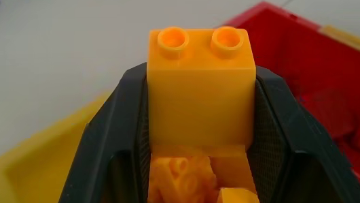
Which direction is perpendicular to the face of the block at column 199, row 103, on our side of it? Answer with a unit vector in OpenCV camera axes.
x=-0.01, y=0.33, z=-0.94
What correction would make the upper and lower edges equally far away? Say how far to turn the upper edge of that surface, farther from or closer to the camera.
Turn it farther from the camera by 20 degrees
